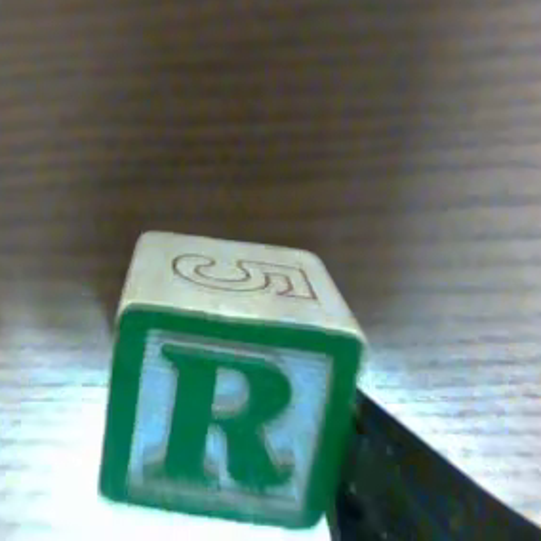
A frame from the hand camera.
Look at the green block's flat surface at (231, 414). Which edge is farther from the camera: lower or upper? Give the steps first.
Normal (right, down, forward): (0.15, 0.26, -0.95)
Result: Lower.
